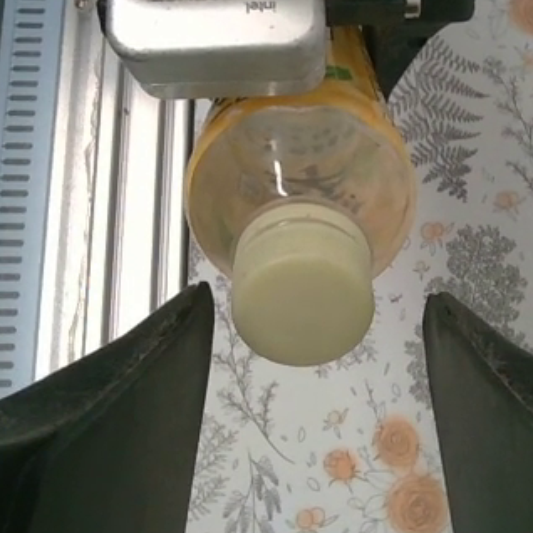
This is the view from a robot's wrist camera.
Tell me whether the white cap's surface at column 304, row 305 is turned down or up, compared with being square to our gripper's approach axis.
up
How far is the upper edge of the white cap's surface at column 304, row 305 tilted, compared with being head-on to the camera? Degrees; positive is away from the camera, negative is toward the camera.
-32
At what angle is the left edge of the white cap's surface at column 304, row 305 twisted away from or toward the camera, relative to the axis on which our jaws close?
toward by 6°
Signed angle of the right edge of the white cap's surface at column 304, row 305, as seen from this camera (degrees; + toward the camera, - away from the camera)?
-5
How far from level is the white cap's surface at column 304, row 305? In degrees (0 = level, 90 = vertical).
37°
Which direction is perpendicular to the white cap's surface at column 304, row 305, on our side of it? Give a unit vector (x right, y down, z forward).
[0.02, 0.48, -0.88]
